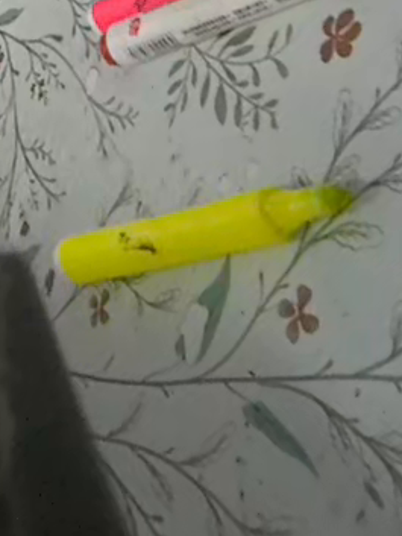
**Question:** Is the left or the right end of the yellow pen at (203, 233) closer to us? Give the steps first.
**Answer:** Ends: right (354, 197); left (58, 267)
Axis, left to right (right, down, forward): [0.75, -0.18, -0.64]
Result: The right end.

